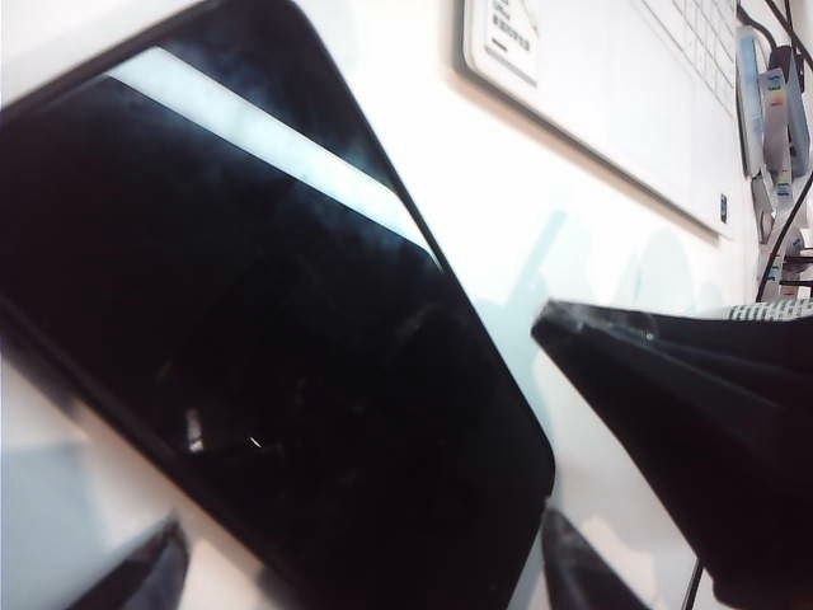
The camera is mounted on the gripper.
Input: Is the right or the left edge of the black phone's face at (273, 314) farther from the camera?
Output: right
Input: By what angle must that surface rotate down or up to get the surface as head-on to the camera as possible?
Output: turn it 1 degree down
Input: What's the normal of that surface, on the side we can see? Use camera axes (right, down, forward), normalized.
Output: x=0.74, y=-0.02, z=-0.68
